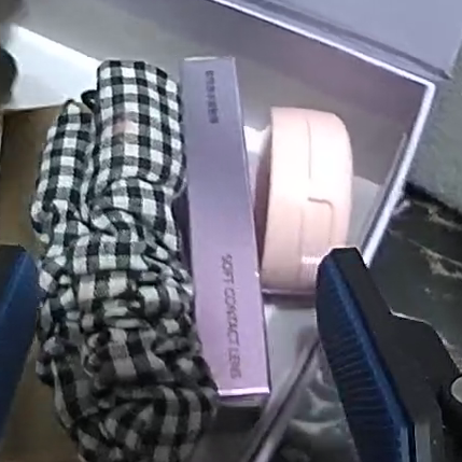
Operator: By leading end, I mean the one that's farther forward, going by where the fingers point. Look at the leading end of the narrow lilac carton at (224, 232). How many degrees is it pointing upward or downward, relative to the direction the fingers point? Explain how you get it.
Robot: Ends: upper (207, 56); lower (238, 408)
Axis, lower to upper (right, down, forward): x=-0.09, y=-0.91, z=0.41
Fingers: x=-0.07, y=-0.46, z=0.89
Result: Up by 38 deg.
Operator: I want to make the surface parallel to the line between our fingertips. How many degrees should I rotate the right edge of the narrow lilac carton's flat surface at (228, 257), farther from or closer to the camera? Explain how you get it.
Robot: Normal (right, down, forward): x=0.08, y=-0.42, z=-0.90
Line between the fingertips: x=1.00, y=-0.01, z=0.08
Result: 0 deg.
